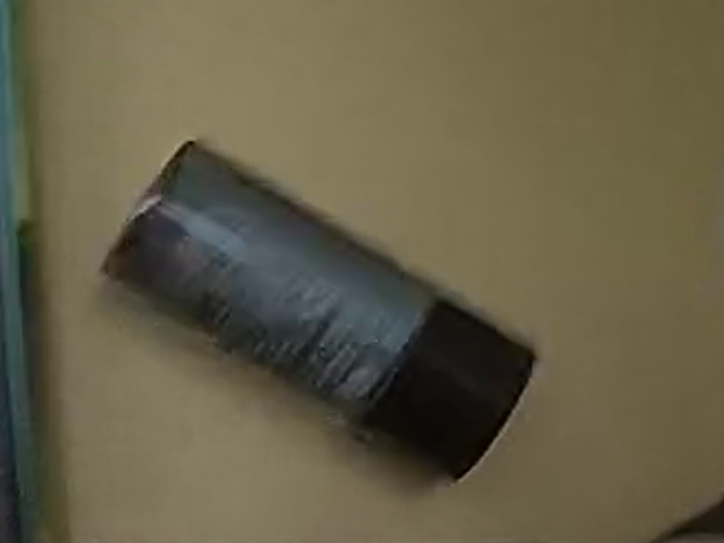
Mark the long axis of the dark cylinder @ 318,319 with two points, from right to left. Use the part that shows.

500,436 and 138,197

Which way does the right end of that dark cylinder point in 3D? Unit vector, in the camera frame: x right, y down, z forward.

x=0.83, y=0.56, z=0.03

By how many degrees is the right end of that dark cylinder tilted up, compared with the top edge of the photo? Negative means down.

-34

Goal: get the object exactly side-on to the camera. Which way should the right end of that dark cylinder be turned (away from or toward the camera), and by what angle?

turn it 1 deg toward the camera

